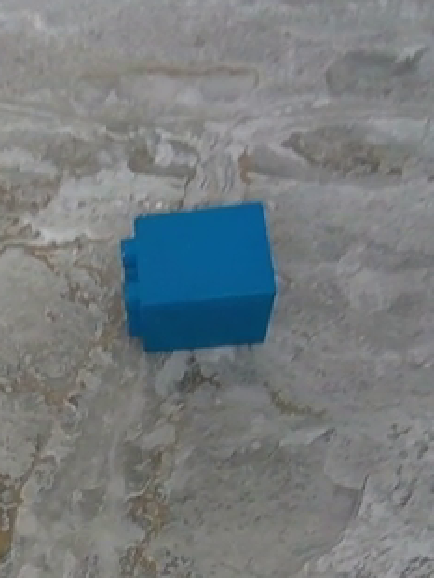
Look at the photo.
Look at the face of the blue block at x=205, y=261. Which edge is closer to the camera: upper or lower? Lower.
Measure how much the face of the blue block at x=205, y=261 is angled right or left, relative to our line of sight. 2° right.
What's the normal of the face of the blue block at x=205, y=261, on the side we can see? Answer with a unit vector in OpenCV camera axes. [0.04, -0.51, -0.86]
